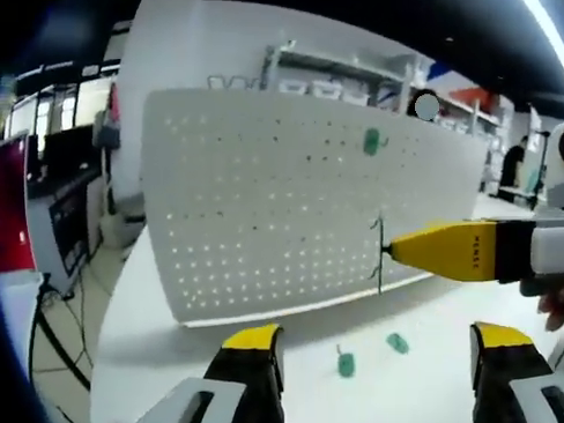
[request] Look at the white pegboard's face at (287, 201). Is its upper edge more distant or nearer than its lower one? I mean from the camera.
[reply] nearer
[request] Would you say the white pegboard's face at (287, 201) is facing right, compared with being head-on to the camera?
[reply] yes
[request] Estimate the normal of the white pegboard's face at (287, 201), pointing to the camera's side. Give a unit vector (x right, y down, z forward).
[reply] [0.24, 0.34, -0.91]
